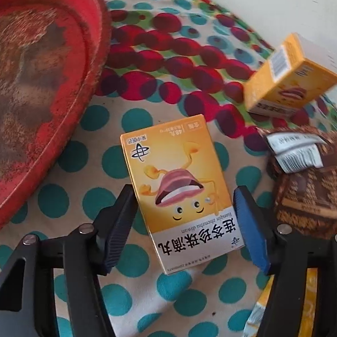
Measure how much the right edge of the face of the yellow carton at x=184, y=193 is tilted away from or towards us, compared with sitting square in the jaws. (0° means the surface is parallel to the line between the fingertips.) away by 6°
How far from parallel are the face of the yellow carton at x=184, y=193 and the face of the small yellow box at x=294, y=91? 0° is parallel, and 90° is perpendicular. 85°
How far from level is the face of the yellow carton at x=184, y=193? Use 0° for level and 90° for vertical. 11°
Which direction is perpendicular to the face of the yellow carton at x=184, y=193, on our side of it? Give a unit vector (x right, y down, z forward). x=0.05, y=-0.09, z=-0.99
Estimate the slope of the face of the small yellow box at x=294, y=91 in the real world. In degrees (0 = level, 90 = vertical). 87°
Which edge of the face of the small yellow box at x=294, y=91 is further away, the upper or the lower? lower
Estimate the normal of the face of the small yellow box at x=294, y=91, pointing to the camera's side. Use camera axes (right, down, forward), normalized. x=-0.08, y=0.98, z=-0.18
